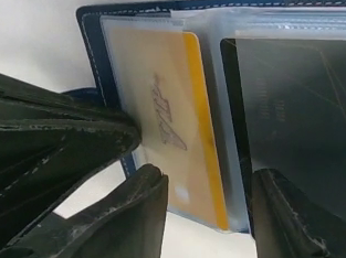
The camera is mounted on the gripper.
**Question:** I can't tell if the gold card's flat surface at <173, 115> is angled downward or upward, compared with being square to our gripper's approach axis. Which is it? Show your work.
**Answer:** Normal (right, down, forward): [-0.71, 0.39, -0.59]
Fingers: [0.07, -0.78, 0.62]
Result: Up.

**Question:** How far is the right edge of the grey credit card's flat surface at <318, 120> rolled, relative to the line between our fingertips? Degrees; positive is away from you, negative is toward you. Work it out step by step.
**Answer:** Normal (right, down, forward): [-0.59, 0.43, -0.68]
Line between the fingertips: [1.00, 0.01, -0.10]
Result: -31

